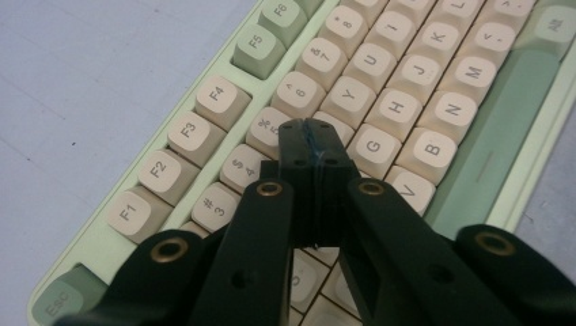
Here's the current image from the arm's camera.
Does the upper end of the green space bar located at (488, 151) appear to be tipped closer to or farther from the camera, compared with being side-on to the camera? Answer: Farther
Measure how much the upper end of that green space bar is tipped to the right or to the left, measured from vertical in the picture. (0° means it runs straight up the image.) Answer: Right by 26°
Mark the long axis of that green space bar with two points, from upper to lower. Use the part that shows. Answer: (539, 51) and (446, 236)
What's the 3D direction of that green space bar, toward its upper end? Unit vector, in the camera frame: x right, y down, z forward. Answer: (0.54, -0.82, 0.19)
